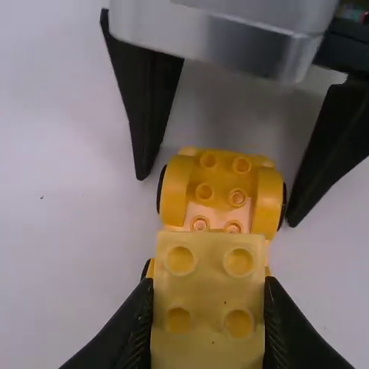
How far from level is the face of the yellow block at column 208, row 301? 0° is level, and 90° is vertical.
3 degrees.

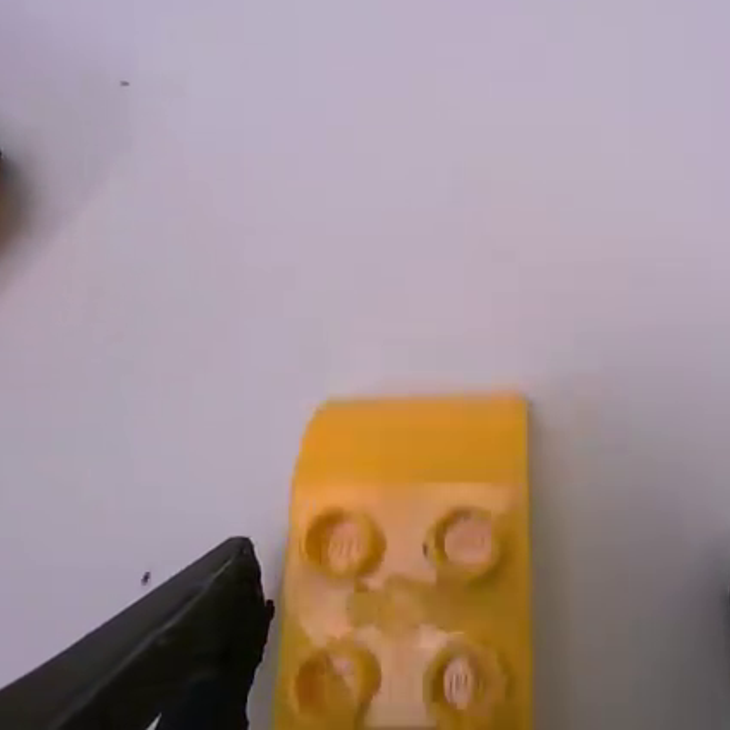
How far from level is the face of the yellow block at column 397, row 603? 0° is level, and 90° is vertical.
2 degrees.

